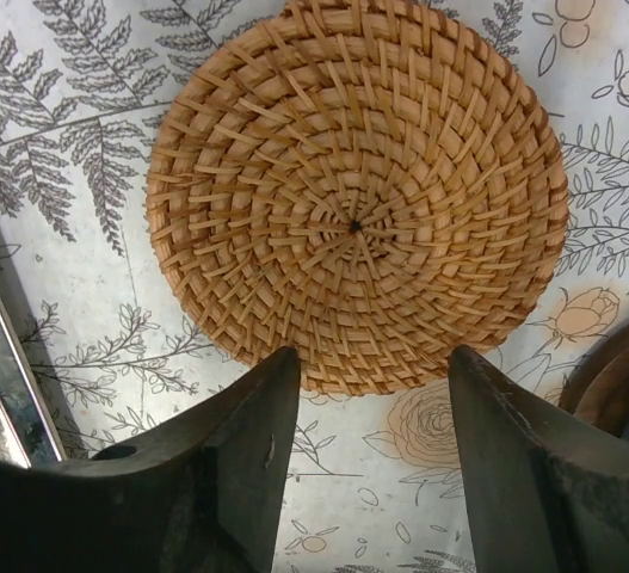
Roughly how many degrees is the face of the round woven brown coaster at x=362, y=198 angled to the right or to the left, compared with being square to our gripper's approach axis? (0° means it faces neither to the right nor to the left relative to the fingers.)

Right by 1°.

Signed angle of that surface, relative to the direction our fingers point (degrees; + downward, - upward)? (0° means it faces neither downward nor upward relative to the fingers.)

-23

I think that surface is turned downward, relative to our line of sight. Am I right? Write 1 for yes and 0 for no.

1

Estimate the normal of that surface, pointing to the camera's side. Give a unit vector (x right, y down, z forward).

[-0.09, 0.45, -0.89]

